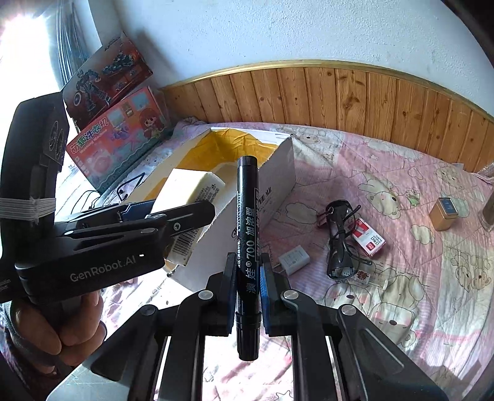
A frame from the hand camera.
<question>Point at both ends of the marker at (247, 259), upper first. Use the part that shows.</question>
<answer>(246, 155) and (249, 361)</answer>
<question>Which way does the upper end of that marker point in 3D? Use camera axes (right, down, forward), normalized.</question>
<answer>x=-0.01, y=-0.95, z=0.31</answer>
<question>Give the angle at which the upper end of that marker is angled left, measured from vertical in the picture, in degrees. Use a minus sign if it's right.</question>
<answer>1</answer>
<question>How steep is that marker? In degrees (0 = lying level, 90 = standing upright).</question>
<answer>25 degrees</answer>
